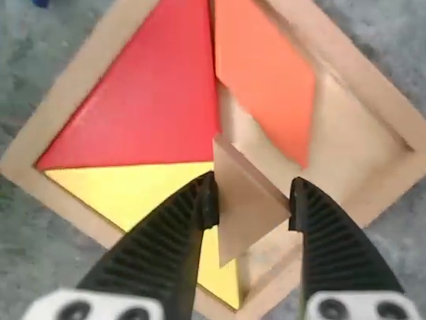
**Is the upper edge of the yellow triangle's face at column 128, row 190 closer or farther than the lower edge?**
closer

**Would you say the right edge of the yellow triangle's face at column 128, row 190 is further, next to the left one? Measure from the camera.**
no

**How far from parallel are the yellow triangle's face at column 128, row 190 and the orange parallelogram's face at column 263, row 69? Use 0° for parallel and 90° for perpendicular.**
2 deg

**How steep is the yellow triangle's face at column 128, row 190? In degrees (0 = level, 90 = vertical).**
0 deg

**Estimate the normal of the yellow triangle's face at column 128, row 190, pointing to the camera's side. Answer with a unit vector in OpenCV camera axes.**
[-0.09, 0.38, -0.92]

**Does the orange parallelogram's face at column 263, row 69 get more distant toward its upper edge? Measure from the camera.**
no

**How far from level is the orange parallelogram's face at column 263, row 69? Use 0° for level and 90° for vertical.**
2 deg

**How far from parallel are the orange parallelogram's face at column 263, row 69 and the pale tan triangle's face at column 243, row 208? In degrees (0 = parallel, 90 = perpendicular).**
16 deg

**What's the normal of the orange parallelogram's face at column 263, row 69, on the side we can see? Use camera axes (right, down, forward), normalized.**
[-0.11, 0.41, -0.91]

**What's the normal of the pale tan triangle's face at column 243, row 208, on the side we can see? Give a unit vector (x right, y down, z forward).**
[-0.37, 0.39, -0.84]

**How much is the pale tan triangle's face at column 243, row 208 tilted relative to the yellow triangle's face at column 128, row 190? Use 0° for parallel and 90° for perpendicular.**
17 deg

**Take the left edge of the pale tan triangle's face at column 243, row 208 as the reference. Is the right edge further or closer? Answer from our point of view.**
closer

